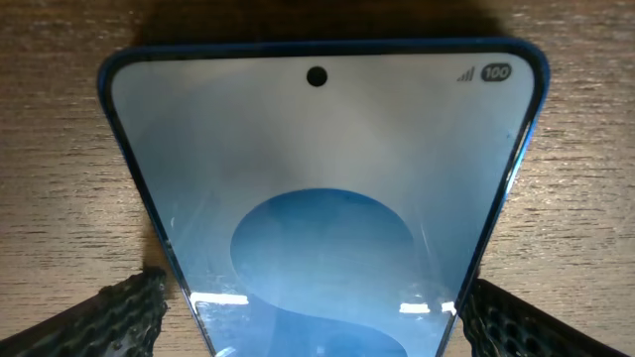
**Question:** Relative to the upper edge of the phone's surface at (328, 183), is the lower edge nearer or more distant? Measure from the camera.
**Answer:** more distant

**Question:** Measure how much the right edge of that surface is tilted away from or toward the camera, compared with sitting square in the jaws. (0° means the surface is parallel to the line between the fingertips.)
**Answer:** 1 degree toward the camera

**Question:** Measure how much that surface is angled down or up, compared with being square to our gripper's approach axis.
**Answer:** 7 degrees down

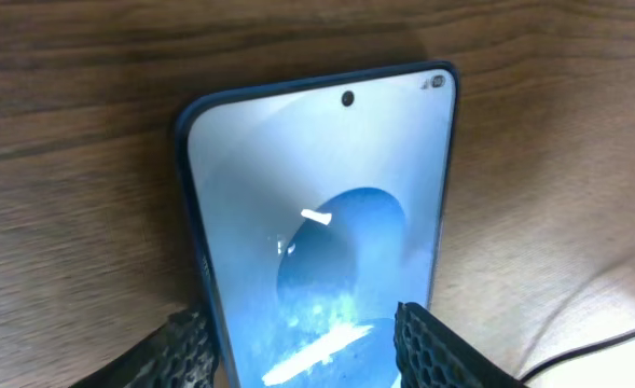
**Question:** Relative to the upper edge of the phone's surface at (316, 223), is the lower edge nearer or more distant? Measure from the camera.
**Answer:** more distant

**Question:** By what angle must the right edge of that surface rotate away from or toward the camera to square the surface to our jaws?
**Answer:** turn it 27 degrees toward the camera

